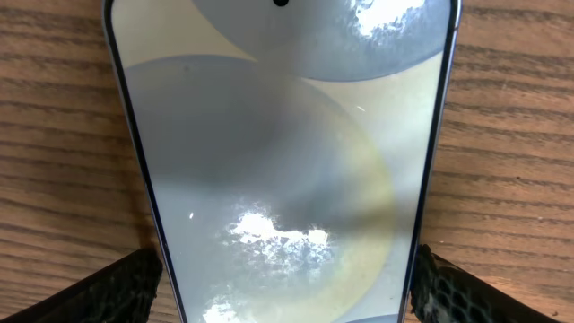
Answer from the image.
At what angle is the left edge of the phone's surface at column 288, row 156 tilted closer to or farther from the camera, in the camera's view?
closer by 2°
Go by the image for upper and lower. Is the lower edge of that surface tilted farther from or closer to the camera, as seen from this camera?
farther
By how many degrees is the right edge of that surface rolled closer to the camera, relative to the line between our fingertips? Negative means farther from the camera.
-2
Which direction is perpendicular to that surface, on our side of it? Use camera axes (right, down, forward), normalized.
x=0.02, y=0.39, z=-0.92
